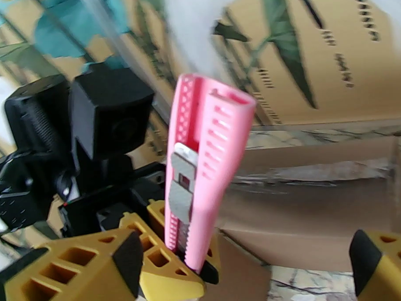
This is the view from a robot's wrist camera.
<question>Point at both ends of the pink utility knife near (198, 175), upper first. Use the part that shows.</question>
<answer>(220, 79) and (180, 269)</answer>
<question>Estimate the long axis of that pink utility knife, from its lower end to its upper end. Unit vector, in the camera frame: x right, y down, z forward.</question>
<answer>[0.17, -0.79, -0.59]</answer>
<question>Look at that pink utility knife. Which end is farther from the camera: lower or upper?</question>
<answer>Lower.</answer>
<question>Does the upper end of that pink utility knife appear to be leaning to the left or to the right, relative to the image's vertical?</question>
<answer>Right.</answer>
